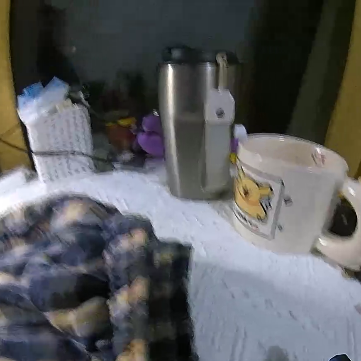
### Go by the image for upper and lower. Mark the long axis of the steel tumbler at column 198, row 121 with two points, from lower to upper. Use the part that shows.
column 198, row 200 and column 199, row 44

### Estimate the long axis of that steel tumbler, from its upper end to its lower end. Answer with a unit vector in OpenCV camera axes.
[0.05, 0.93, 0.37]

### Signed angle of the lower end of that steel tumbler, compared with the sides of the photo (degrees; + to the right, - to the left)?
0

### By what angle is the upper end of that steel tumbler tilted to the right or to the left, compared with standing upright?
Left by 1 degree

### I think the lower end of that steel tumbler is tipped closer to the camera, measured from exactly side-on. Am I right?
No

